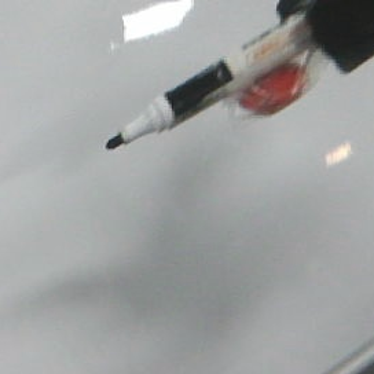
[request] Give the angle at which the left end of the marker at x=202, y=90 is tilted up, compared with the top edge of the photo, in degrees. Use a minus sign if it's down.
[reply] -30
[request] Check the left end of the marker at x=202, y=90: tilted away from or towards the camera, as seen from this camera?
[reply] towards
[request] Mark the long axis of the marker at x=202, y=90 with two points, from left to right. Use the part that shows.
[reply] x=105, y=146 and x=309, y=28
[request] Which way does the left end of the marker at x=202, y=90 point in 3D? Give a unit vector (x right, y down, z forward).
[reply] x=-0.88, y=0.48, z=-0.09
